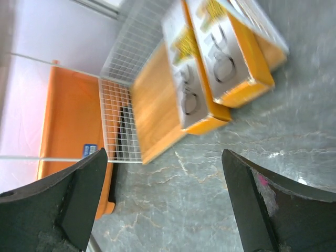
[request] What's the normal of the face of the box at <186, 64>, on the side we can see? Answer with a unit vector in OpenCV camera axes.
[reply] (-0.78, -0.13, -0.62)
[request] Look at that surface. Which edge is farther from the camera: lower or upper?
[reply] Upper
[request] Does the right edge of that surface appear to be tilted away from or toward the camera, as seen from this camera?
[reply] Toward
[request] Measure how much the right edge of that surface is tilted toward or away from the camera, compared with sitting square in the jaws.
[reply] 51° toward
